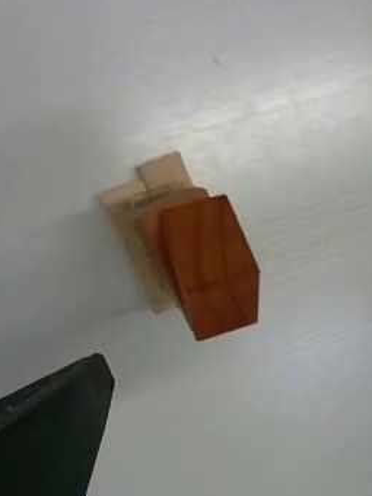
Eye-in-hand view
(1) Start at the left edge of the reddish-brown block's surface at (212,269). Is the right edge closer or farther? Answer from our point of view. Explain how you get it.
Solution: Normal (right, down, forward): (0.14, 0.14, -0.98)
Result: farther
